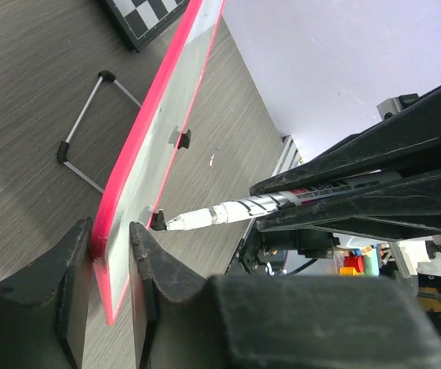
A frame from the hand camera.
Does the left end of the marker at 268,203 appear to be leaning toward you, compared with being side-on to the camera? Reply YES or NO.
YES

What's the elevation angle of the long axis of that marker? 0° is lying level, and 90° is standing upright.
42°.

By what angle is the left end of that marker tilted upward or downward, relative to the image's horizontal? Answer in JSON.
{"direction": "down", "degrees": 13}

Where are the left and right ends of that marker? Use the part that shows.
165,227 and 399,173

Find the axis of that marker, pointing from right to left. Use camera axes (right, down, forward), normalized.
(-0.94, 0.22, -0.27)

